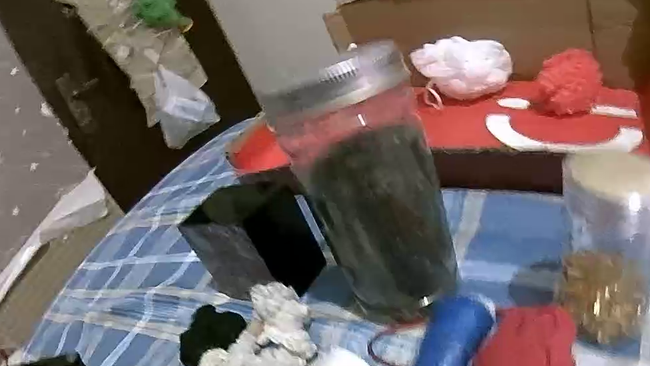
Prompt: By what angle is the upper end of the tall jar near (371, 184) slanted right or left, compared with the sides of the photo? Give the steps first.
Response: Ends: upper (325, 56); lower (415, 316)
Result: Left by 19°

